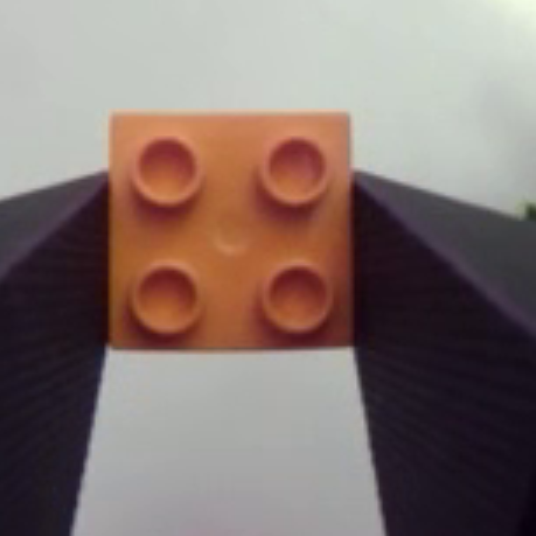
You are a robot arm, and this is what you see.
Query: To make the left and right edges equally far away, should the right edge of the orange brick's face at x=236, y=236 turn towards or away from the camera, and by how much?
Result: Turn it 1 degree towards the camera.
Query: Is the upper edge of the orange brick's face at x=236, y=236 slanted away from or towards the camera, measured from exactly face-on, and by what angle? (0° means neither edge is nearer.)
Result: 1 degree towards.
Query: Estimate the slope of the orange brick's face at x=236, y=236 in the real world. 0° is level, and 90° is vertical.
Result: 16 degrees.
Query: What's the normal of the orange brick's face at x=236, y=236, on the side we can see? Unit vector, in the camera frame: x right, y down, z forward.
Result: [0.05, 0.05, -1.00]
